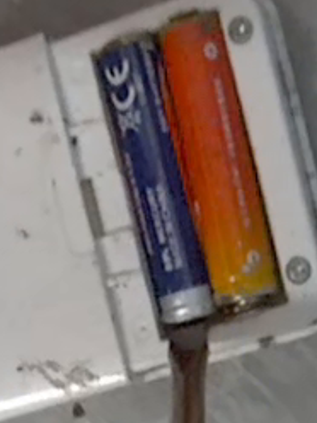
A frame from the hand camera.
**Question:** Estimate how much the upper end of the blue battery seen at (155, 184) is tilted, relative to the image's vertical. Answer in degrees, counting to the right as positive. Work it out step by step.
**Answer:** Ends: upper (119, 39); lower (190, 323)
Result: -14

